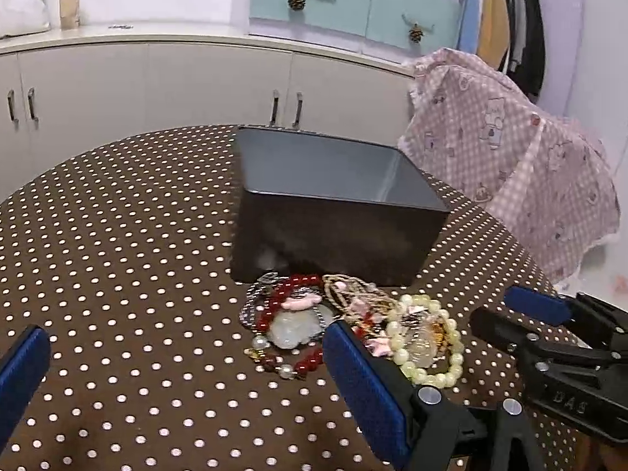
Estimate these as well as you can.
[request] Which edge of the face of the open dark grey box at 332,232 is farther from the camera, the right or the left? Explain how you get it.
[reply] Normal (right, down, forward): [0.20, 0.63, -0.75]
Result: right
